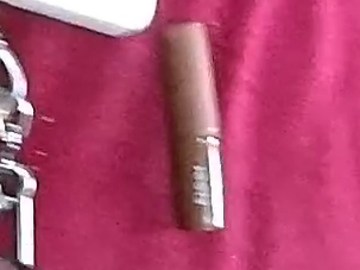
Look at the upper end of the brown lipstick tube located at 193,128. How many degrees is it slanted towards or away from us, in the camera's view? 1° towards us
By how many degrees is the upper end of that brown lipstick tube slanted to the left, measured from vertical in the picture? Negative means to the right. 5
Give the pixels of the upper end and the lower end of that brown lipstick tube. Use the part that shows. 180,23 and 200,233
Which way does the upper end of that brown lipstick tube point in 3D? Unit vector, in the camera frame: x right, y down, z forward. (-0.12, -0.99, -0.03)
